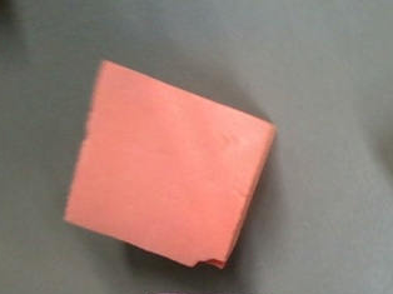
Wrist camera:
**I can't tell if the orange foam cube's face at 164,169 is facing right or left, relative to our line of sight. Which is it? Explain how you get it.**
Normal (right, down, forward): [-0.16, 0.05, -0.99]
Result: Left.

